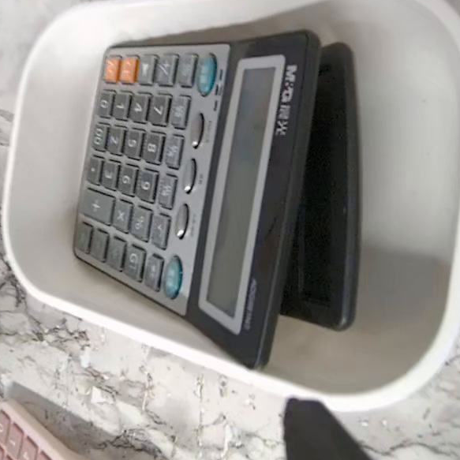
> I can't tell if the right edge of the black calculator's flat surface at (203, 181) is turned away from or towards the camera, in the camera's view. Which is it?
Towards
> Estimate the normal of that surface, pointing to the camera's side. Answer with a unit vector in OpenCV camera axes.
[-0.68, -0.03, -0.74]
